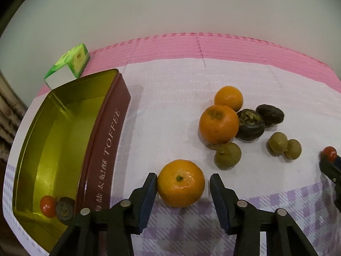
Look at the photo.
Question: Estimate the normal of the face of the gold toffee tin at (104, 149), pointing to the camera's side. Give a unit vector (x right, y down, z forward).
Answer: x=0.99, y=-0.04, z=-0.13

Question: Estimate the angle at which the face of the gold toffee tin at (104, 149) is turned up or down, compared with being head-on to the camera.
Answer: 1° up

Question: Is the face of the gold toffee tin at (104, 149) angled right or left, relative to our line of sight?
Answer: Right

